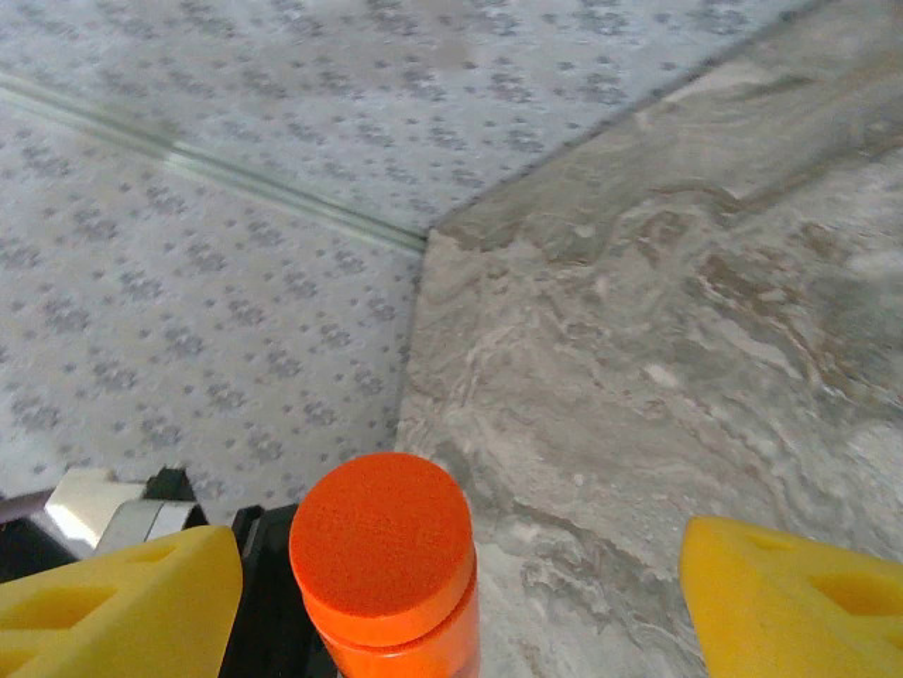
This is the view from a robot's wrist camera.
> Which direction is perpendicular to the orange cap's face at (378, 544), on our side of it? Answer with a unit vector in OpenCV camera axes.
x=-0.02, y=-0.70, z=-0.72
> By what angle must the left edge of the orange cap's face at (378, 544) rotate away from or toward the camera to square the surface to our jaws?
0 degrees
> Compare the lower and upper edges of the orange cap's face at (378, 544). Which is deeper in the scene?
upper
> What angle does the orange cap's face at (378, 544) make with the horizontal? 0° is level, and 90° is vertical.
58 degrees
